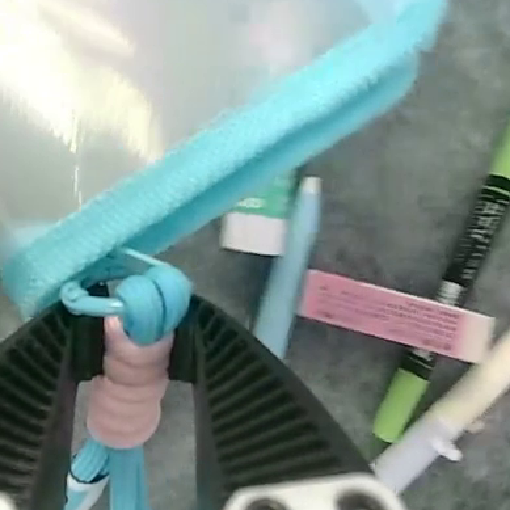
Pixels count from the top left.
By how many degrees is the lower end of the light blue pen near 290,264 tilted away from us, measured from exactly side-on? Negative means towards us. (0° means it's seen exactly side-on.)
0
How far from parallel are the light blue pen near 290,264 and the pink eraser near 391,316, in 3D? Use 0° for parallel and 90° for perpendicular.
90°
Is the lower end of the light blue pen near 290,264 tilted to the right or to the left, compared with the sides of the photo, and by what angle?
to the left by 16°
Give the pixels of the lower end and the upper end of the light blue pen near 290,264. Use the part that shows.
265,353 and 315,177
